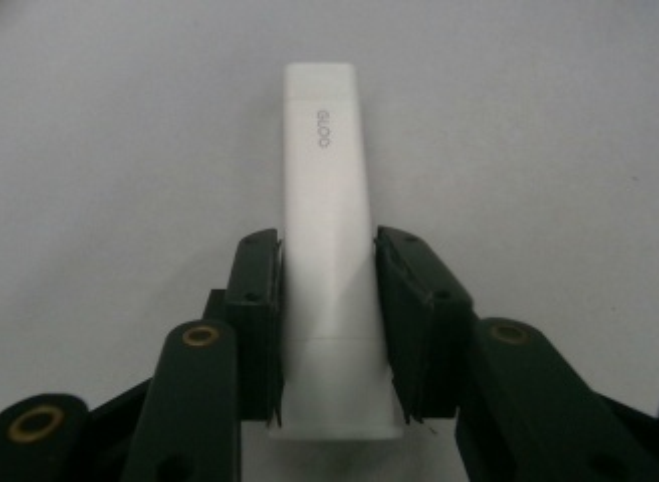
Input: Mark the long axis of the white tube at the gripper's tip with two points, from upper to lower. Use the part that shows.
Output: (323, 62) and (335, 439)
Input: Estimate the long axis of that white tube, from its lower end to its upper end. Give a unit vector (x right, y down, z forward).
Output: [-0.03, -0.94, 0.34]
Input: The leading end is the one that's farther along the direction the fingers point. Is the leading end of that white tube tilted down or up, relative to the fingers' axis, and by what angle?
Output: Up by 51 deg
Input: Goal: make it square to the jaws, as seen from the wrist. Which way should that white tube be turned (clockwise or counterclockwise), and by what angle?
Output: 0 deg
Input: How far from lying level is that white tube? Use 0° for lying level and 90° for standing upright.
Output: 1 deg
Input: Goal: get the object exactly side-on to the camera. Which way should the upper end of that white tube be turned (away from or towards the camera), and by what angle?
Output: Turn it towards the camera by 23 deg
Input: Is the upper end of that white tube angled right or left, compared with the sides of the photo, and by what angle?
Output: Left by 2 deg
